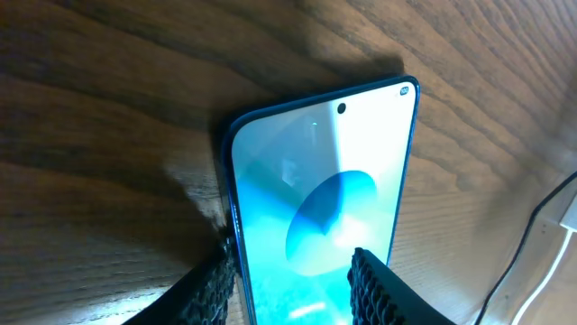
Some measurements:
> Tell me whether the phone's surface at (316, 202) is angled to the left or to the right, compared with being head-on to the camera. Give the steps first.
Normal (right, down, forward): x=0.51, y=0.38, z=-0.77
Result: Right.
